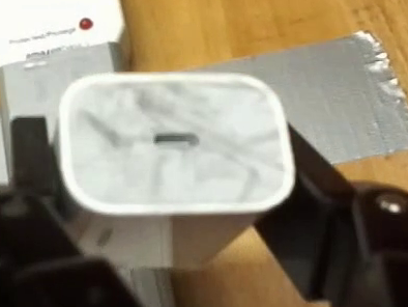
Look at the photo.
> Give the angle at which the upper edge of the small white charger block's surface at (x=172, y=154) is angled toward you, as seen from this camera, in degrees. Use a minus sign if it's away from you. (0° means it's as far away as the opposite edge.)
-17
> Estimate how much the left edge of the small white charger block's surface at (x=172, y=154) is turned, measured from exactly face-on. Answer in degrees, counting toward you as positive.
7
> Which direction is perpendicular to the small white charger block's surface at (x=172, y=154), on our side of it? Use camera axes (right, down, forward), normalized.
[0.16, -0.29, -0.94]
